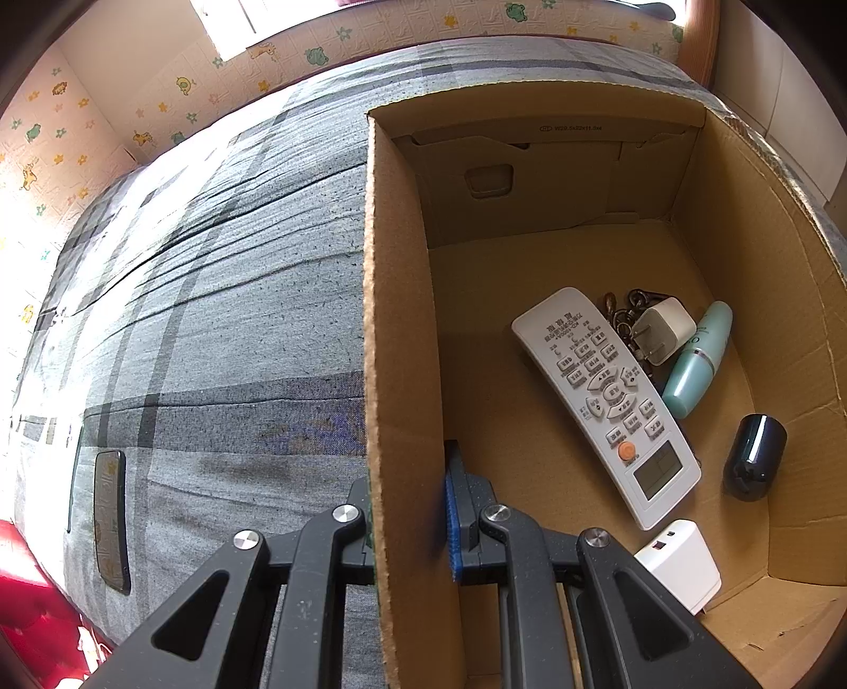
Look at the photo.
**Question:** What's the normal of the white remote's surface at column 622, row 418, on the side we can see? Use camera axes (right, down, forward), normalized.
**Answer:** [-0.19, -0.34, -0.92]

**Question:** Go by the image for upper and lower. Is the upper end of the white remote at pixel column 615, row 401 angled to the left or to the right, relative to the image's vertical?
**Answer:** Left

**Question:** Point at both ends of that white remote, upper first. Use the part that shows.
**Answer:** column 539, row 298 and column 676, row 510

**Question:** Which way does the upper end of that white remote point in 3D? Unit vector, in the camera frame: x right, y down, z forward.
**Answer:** [-0.50, -0.77, 0.38]

